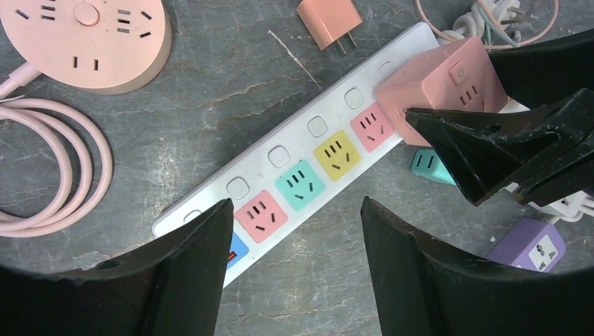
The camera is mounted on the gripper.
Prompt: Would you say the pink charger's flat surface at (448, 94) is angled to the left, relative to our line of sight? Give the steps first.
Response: Normal (right, down, forward): [0.30, 0.14, -0.94]
Result: Nope.

